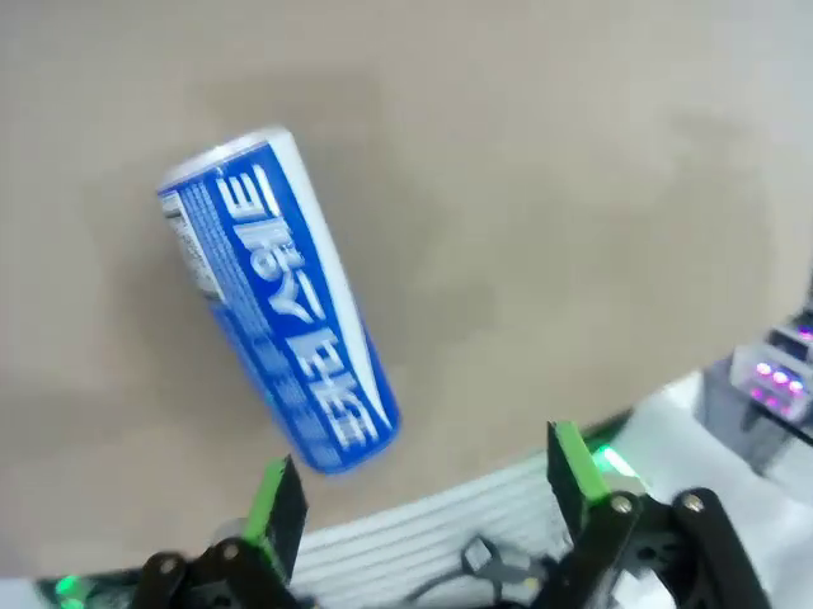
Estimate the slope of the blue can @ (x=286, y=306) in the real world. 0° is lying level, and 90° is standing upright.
1°
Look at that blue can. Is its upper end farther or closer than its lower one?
Closer
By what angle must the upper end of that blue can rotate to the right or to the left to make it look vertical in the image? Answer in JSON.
{"turn": "right", "degrees": 25}
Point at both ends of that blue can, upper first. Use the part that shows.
(x=216, y=147) and (x=365, y=460)
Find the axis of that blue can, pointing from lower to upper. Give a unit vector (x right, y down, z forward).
(-0.32, -0.86, -0.40)
